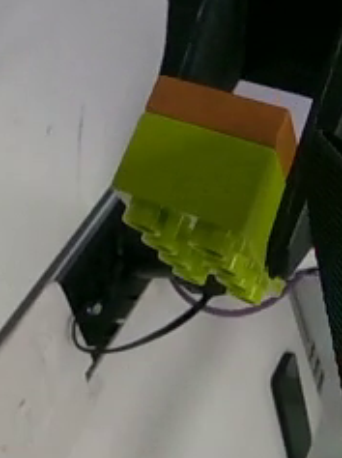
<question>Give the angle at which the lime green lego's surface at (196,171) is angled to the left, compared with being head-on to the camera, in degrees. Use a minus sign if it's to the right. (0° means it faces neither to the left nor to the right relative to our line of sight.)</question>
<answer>9</answer>
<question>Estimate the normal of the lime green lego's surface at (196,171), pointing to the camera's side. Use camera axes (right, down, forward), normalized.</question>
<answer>[-0.18, -0.06, -0.98]</answer>
